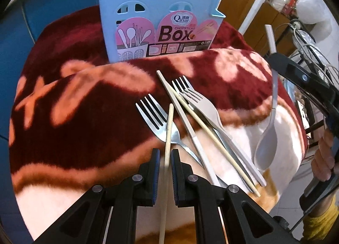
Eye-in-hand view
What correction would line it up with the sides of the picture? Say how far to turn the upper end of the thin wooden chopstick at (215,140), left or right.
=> turn it 40° right
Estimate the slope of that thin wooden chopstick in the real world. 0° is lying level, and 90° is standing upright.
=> 2°
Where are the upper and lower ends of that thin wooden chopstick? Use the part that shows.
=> (167,85) and (258,197)
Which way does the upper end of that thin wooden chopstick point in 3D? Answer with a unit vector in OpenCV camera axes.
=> (-0.65, -0.75, 0.13)
